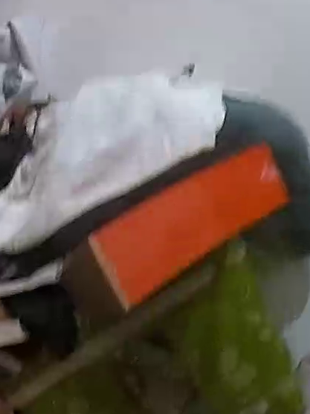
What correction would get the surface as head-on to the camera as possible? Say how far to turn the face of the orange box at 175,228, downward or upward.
turn it 13° downward
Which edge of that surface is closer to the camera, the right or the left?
the left edge
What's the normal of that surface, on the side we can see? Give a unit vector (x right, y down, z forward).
(0.43, -0.24, -0.87)
